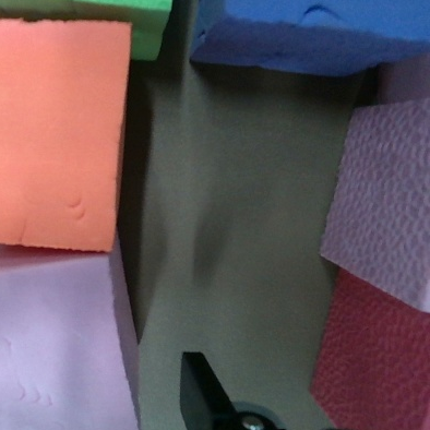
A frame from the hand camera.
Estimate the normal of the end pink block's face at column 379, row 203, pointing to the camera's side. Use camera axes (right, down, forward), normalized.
(-0.96, -0.13, -0.24)
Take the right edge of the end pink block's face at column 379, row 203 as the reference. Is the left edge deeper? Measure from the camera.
yes
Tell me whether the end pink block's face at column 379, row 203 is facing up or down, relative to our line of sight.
up
